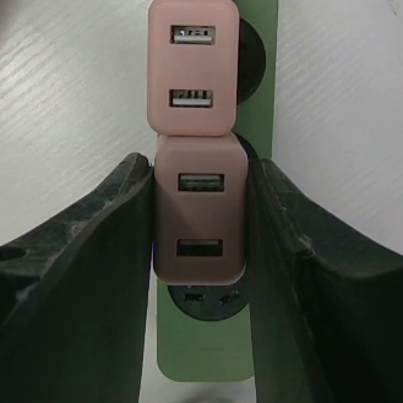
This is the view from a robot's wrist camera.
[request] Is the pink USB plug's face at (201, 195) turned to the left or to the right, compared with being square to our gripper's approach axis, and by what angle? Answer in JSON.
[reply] {"direction": "right", "degrees": 3}
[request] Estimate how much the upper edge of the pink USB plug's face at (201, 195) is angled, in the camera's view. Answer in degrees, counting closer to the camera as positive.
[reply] 17
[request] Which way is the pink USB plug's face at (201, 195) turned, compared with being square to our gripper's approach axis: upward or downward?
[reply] Up.
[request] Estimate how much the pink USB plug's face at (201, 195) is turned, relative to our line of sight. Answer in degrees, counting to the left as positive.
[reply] -1
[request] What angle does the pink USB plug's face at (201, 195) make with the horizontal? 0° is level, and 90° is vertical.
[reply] 3 degrees.
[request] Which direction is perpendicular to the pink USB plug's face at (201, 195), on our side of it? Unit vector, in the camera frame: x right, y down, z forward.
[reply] x=0.02, y=0.30, z=-0.95
